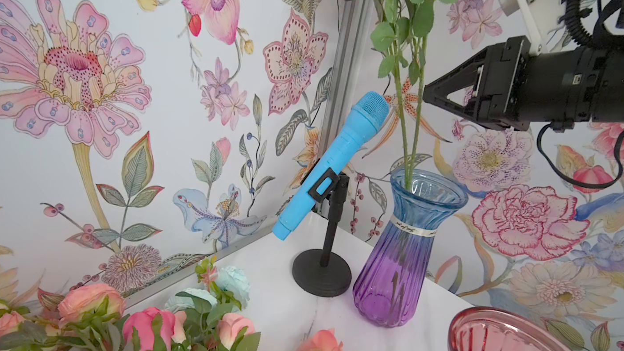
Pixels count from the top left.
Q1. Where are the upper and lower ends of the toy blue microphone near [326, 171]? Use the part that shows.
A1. [382, 96] and [277, 237]

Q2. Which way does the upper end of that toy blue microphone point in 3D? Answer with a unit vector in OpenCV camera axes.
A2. (0.62, -0.78, -0.04)

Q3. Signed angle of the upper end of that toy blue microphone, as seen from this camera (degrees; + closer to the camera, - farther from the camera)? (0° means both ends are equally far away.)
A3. 0

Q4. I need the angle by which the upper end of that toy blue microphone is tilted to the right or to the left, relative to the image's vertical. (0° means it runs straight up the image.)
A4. 36° to the right

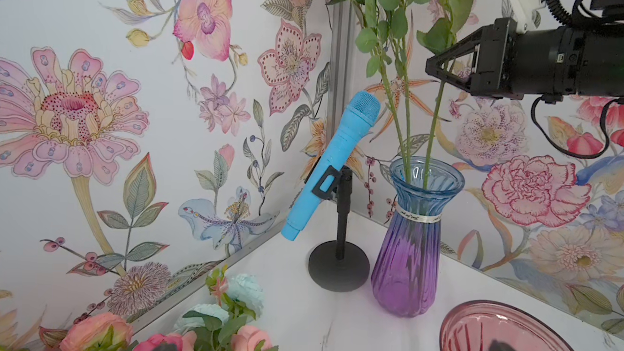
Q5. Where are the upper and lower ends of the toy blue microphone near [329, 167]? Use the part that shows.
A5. [372, 95] and [287, 238]

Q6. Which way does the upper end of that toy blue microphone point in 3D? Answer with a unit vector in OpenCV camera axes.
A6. (0.52, -0.84, -0.15)

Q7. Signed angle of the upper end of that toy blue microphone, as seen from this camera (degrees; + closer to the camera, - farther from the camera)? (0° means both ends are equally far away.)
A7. 6

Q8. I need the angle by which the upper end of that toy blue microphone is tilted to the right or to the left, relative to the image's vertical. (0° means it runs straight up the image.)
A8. 31° to the right

